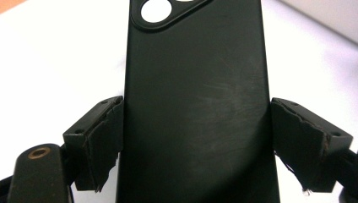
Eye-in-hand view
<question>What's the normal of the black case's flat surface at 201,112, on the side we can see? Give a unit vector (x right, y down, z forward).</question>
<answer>(-0.05, -0.16, -0.99)</answer>
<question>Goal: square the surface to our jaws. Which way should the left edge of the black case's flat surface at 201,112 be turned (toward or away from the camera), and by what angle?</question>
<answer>turn it 3° toward the camera</answer>
